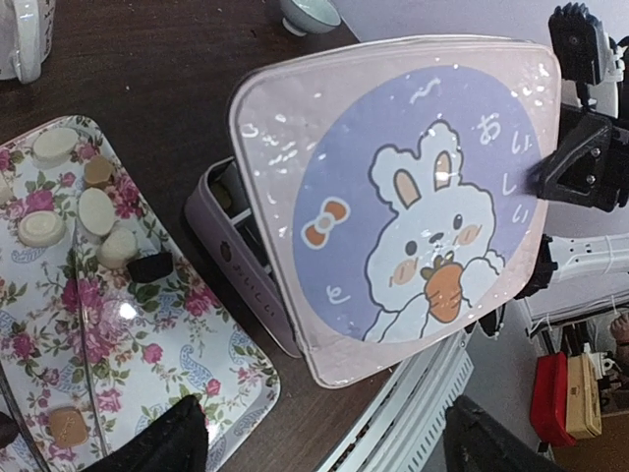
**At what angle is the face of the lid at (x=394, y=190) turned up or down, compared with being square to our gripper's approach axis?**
4 degrees down

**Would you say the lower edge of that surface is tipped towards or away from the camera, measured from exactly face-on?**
Away from the camera

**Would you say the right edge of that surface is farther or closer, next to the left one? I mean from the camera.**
Farther

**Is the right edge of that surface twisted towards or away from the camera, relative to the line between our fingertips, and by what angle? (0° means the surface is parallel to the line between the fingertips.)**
19 degrees away from the camera

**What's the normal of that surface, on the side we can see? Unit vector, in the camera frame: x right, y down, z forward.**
x=0.29, y=0.42, z=-0.86

